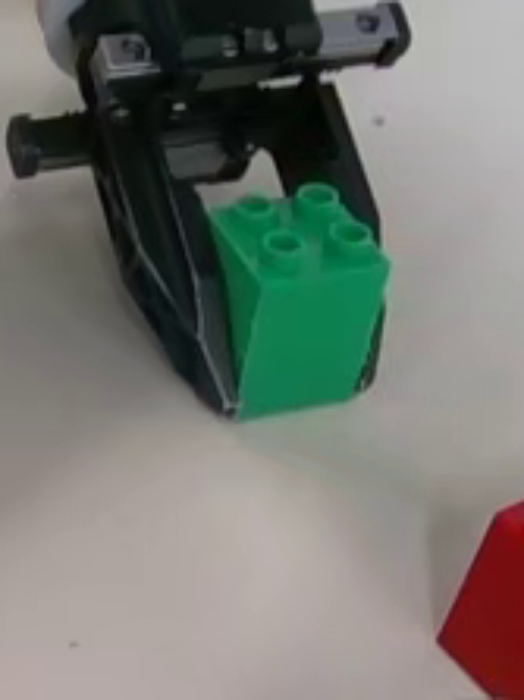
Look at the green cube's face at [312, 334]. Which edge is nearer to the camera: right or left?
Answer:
The left edge.
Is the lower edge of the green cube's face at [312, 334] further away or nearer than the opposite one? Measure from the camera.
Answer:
Further away.
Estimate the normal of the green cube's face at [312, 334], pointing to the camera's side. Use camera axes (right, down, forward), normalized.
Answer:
[0.41, 0.55, -0.73]
